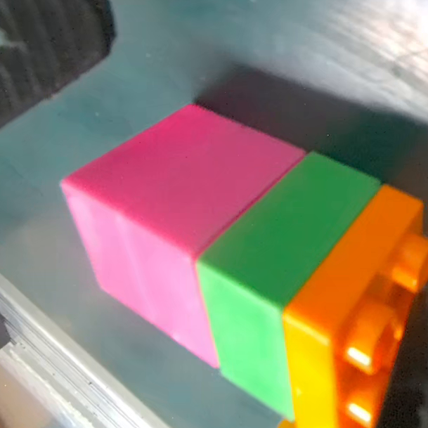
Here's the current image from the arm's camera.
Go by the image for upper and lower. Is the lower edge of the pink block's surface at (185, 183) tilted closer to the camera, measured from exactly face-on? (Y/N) Y
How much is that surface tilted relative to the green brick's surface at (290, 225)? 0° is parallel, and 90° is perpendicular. 2 degrees
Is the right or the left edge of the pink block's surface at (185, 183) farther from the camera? the left edge
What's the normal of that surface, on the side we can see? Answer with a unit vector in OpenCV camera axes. [-0.18, -0.70, -0.69]
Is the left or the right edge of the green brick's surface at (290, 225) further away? the left edge
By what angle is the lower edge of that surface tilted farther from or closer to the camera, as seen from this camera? closer to the camera by 44 degrees
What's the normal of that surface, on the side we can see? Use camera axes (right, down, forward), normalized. [-0.19, -0.72, -0.67]
